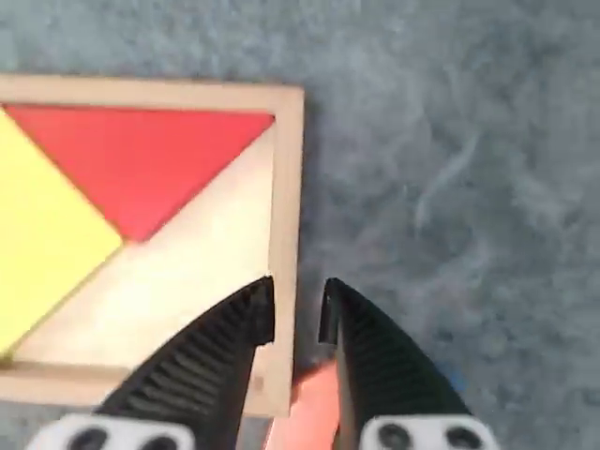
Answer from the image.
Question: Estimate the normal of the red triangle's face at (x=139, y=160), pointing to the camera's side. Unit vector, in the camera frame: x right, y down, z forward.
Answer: (0.00, 0.08, -1.00)

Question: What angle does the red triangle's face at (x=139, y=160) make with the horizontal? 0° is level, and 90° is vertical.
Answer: 1 deg

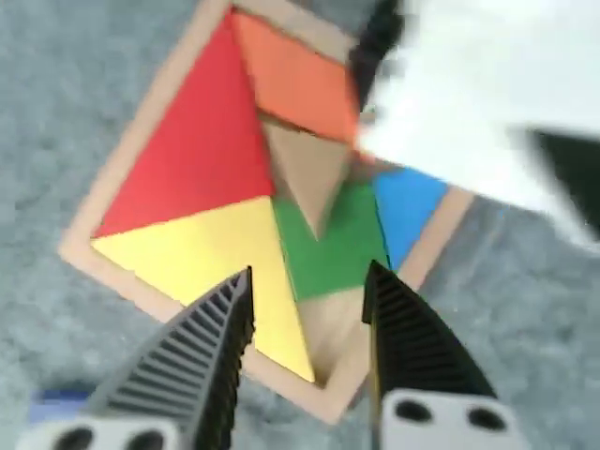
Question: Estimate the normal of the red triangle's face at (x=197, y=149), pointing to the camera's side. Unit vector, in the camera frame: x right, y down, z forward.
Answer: (-0.12, 0.00, -0.99)

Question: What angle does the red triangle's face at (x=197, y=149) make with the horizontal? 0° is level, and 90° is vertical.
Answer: 2 deg

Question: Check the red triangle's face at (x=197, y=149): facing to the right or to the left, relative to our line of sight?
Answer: left

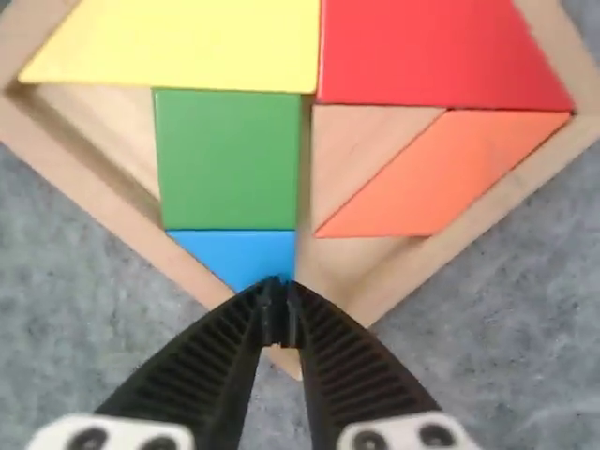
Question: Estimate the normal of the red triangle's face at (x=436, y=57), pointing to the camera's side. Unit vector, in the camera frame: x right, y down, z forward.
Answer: (0.11, 0.35, -0.93)

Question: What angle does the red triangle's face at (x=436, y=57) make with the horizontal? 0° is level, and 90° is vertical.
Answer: 3 deg

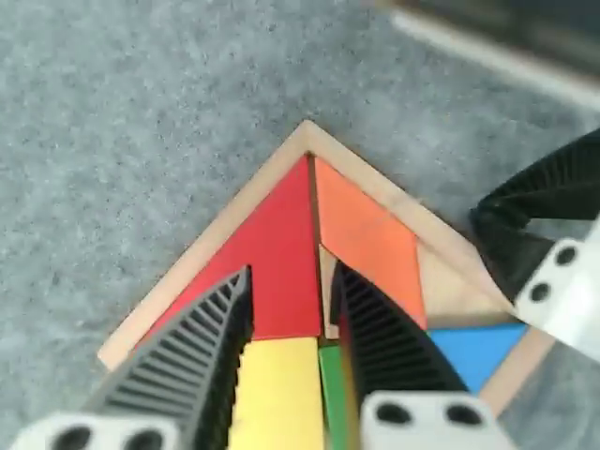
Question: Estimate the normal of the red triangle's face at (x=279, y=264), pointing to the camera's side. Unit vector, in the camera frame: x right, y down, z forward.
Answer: (-0.11, -0.21, -0.97)

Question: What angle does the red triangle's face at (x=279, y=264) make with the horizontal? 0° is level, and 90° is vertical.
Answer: 2 deg

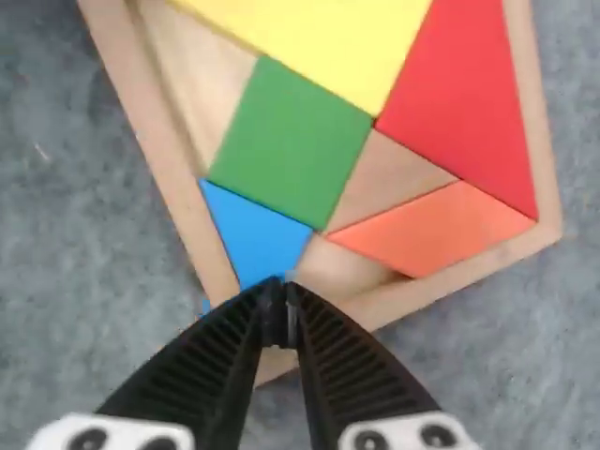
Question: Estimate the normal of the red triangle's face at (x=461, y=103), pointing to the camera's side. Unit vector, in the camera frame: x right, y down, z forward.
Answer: (0.27, 0.16, -0.95)

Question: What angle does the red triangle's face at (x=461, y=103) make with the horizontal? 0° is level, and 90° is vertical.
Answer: 0 deg

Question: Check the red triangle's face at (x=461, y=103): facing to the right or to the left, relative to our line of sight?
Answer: right

